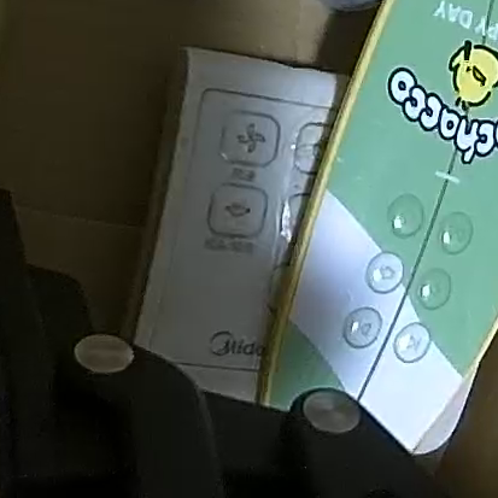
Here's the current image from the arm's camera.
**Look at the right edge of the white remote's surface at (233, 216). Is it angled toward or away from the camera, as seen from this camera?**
away

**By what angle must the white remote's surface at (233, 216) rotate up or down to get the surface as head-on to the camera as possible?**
turn it 5 deg up

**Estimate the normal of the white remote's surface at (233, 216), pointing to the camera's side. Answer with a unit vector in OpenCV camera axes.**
[0.23, 0.14, -0.96]

